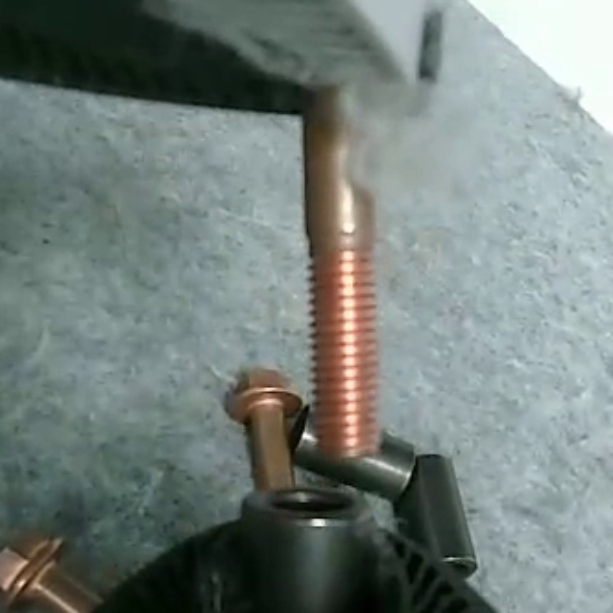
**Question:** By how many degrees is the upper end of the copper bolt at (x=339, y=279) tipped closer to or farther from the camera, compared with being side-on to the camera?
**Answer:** farther from the camera by 5 degrees

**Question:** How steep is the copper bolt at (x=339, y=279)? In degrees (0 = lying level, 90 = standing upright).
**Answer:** 35 degrees

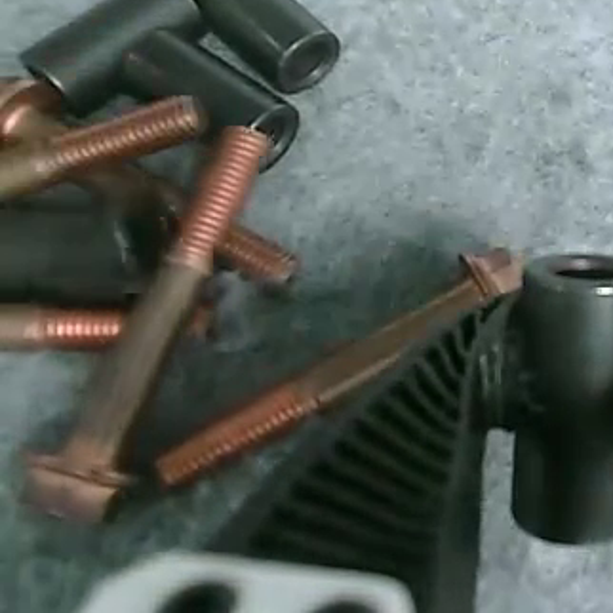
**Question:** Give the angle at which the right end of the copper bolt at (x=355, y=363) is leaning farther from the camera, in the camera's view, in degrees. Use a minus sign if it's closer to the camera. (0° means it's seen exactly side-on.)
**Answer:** -1

